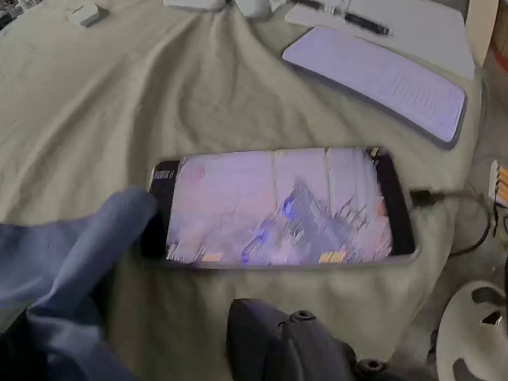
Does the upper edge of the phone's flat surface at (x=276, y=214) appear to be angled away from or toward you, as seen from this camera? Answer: away
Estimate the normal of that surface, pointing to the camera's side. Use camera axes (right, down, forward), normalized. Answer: x=-0.03, y=-0.53, z=-0.85
